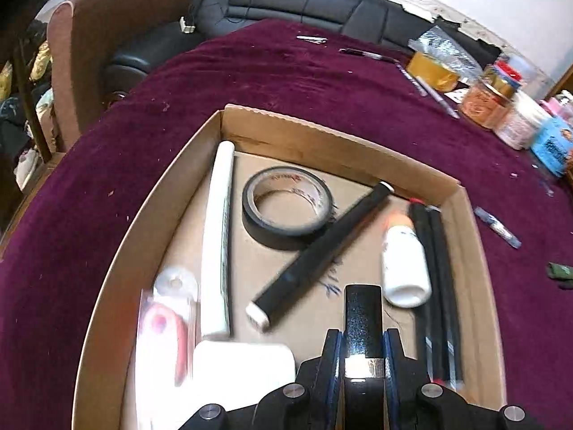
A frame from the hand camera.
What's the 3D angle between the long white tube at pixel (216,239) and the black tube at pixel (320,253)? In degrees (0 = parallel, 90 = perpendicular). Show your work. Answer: Ends: lower (217,339); upper (227,141)
Axis, upper to lower (right, down, forward): x=0.08, y=0.79, z=-0.61
Other ends: upper (388,184); lower (255,324)
Other axis, lower to upper: x=0.65, y=-0.53, z=0.54
Result: 46°
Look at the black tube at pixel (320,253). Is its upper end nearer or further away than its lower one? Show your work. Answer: Ends: upper (388,184); lower (255,324)
Axis, lower to upper (right, down, forward): x=0.65, y=-0.53, z=0.54
Result: further away
